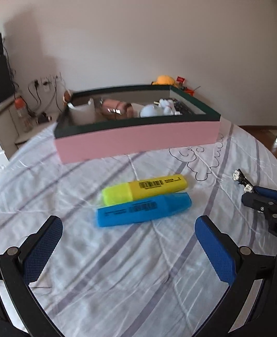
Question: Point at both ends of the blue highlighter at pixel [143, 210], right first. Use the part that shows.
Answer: [190, 199] and [96, 219]

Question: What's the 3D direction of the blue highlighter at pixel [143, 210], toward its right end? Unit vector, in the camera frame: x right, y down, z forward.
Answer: (0.97, -0.17, 0.16)

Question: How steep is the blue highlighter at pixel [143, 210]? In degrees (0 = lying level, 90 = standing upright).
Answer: 1°

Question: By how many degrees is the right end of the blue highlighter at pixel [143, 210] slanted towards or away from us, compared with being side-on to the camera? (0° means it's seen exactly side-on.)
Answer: Away from us by 9°

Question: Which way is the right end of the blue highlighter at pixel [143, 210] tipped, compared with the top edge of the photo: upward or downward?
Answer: Upward

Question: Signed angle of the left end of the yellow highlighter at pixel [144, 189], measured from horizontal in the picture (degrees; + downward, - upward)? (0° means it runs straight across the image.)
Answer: 12

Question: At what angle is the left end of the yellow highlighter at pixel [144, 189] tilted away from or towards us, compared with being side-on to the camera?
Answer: Towards us by 19°

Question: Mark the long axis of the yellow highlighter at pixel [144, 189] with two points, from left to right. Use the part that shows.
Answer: [103, 197] and [186, 179]

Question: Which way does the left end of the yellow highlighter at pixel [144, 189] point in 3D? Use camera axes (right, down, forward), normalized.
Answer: (-0.94, 0.16, -0.29)

